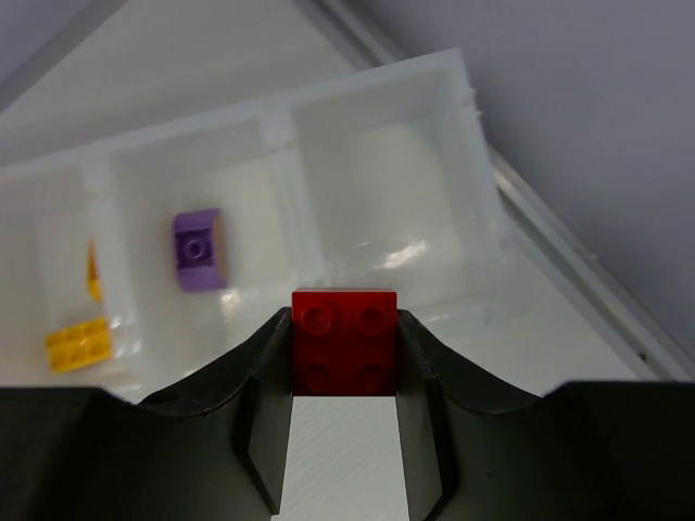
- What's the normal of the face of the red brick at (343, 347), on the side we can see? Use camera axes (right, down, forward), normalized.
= x=-0.01, y=-0.10, z=-1.00
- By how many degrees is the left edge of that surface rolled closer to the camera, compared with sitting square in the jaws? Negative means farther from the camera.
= 0
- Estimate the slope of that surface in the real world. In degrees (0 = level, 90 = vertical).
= 4°
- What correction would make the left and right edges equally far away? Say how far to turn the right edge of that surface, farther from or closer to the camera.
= turn it 1° farther from the camera
